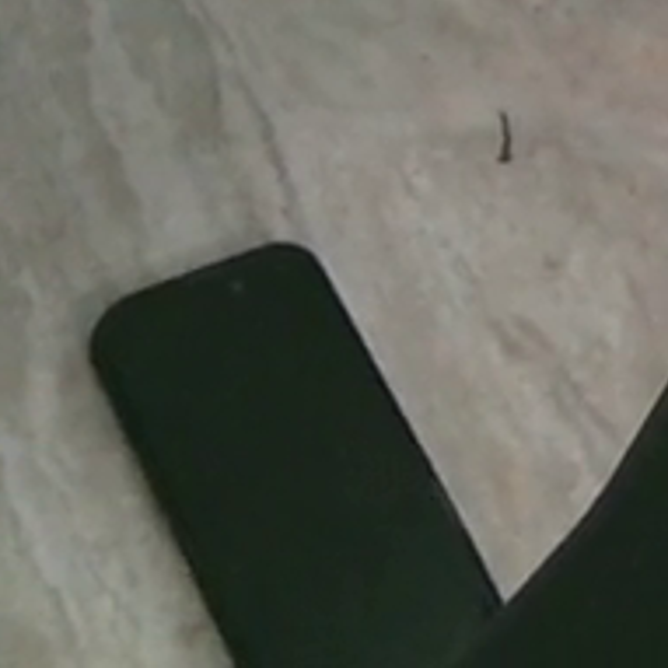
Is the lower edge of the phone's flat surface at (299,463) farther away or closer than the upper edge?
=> closer
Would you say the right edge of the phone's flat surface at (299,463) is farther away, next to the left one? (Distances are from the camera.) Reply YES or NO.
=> YES
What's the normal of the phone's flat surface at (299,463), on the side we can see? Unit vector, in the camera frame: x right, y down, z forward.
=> (0.45, -0.39, -0.80)
